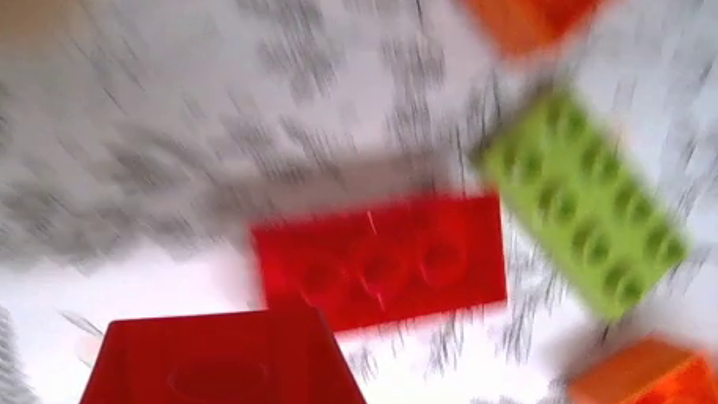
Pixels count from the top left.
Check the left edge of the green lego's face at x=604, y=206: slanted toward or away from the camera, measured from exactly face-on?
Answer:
toward
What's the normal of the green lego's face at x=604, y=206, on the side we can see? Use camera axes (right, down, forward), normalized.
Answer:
(0.26, 0.07, -0.96)
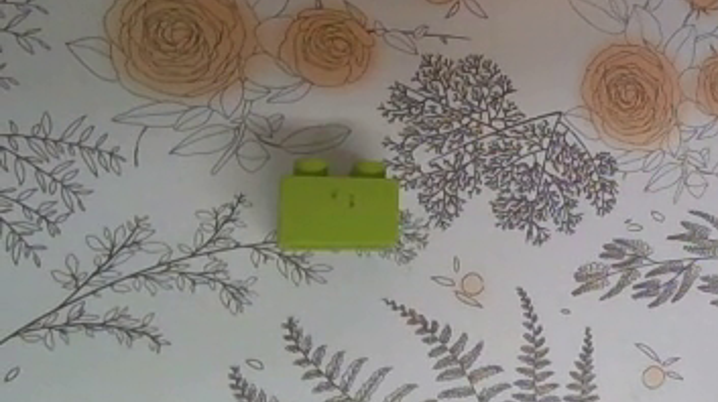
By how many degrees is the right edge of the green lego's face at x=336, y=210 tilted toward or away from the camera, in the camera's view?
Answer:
2° away
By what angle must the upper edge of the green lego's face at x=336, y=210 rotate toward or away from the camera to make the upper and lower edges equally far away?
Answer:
turn it 5° toward the camera
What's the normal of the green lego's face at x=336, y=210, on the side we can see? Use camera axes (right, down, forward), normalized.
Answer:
(0.06, -0.10, -0.99)
